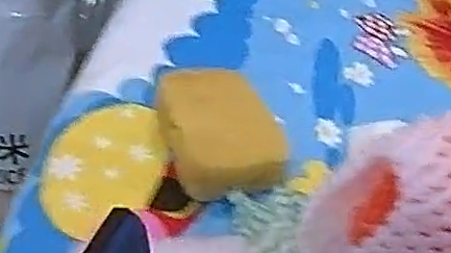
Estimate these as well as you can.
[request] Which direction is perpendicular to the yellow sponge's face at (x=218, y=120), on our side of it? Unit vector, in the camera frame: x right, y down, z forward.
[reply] (0.20, -0.69, -0.69)
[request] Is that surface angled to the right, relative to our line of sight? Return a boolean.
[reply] True
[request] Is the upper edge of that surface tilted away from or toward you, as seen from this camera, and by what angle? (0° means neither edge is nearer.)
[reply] Away from me by 45 deg
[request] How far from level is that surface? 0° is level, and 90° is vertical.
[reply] 1 deg
